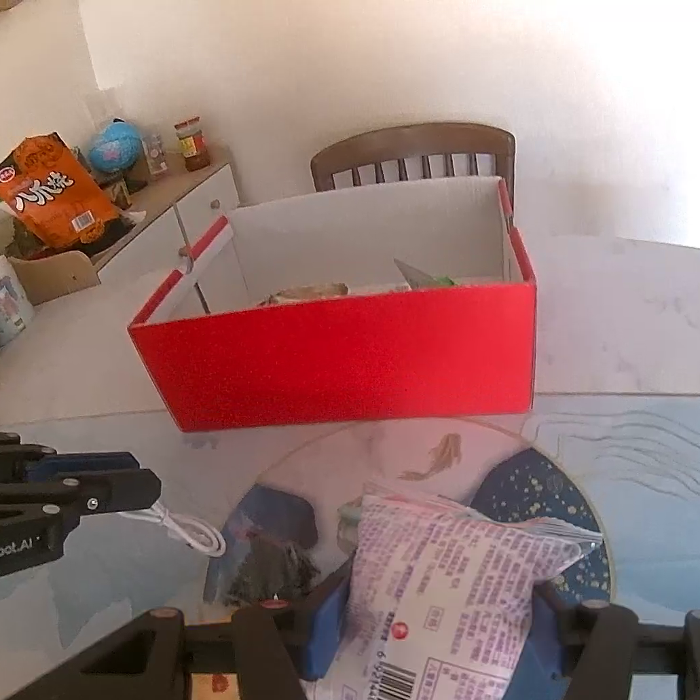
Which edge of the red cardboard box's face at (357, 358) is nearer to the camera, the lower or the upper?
upper
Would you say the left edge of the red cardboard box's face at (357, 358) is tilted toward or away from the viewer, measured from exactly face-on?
away
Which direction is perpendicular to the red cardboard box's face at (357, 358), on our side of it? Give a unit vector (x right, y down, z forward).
[-0.13, 0.64, -0.76]
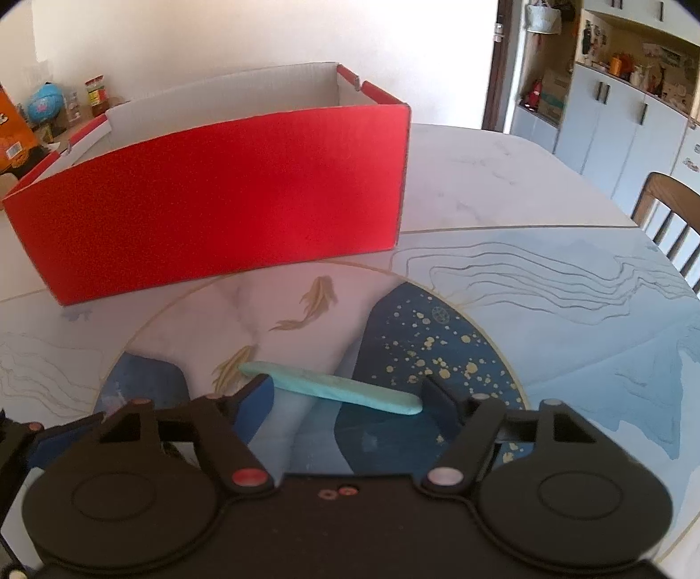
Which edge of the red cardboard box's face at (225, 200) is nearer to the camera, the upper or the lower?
upper
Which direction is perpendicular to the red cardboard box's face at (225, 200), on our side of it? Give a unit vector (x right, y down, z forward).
[0.22, 0.74, -0.64]
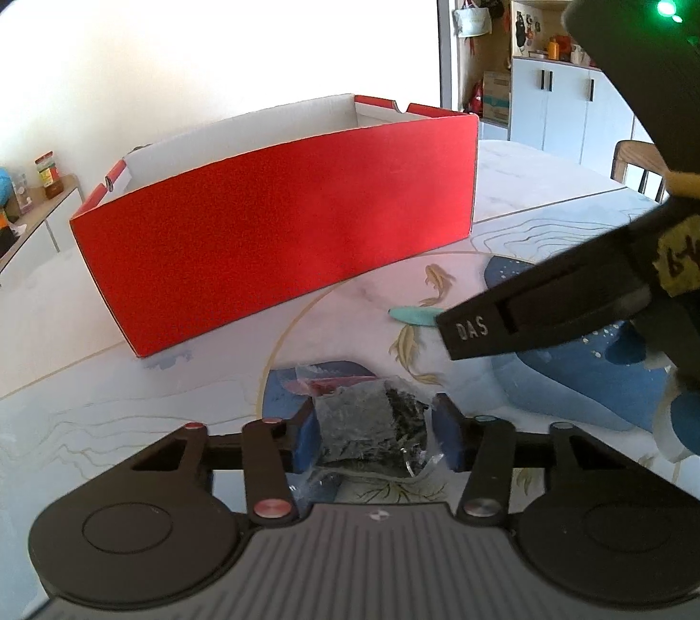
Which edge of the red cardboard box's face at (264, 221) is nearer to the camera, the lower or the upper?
upper
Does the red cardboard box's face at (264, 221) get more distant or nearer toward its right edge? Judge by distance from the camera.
more distant
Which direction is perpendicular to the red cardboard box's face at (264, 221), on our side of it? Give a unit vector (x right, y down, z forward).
[0.43, 0.58, -0.69]
